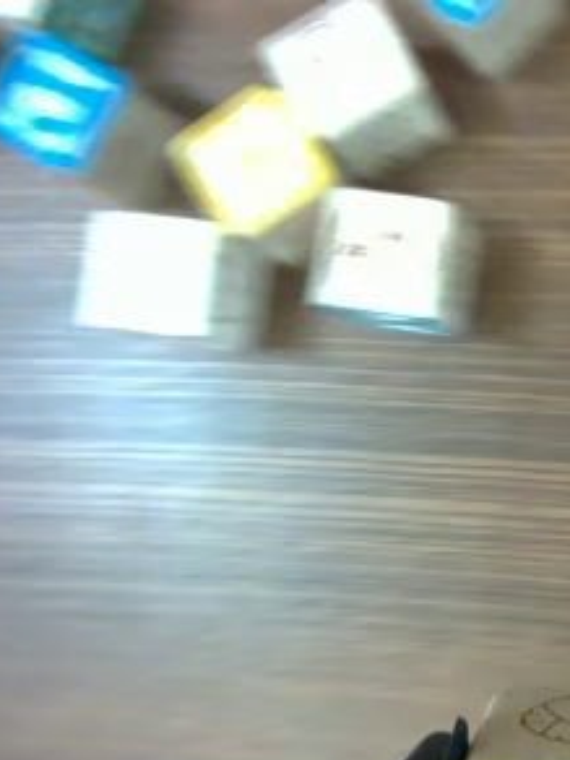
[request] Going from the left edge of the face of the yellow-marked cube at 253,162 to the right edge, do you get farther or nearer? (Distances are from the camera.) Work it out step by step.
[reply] Normal (right, down, forward): (-0.39, -0.06, -0.92)
Result: Nearer.
